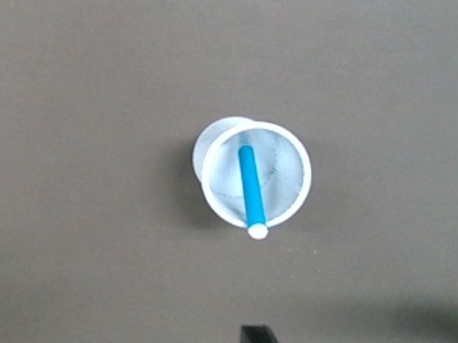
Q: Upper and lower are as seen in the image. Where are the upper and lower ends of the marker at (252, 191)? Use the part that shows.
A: (244, 144) and (259, 239)
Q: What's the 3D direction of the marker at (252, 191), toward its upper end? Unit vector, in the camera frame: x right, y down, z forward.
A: (-0.09, -0.76, 0.65)
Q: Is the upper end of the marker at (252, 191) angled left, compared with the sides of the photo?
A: Yes
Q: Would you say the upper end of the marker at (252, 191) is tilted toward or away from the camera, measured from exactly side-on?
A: Away from the camera
